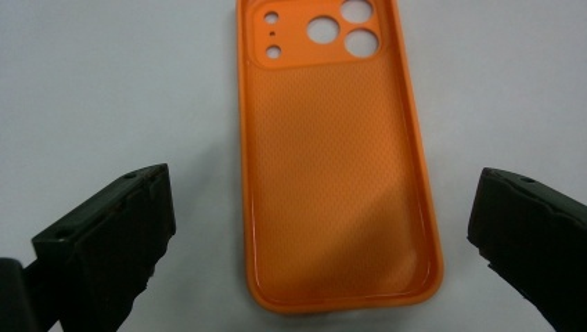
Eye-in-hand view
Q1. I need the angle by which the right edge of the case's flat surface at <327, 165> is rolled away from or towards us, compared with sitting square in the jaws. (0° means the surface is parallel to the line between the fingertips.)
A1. 3 degrees towards us

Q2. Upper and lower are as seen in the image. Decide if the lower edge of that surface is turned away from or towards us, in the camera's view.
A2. Towards us

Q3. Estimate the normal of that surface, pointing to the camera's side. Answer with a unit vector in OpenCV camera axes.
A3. (-0.05, -0.25, -0.97)

